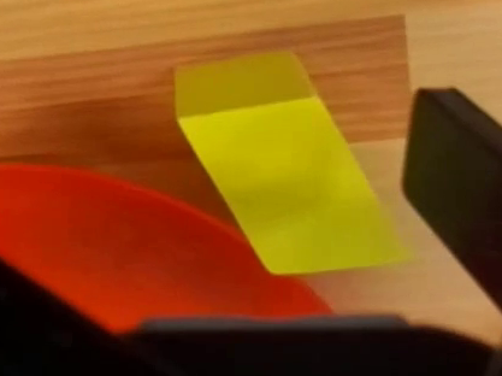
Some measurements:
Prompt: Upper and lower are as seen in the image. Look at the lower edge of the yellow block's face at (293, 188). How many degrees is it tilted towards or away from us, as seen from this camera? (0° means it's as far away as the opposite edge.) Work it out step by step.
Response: Normal (right, down, forward): (0.06, 0.46, -0.88)
Result: away by 28 deg

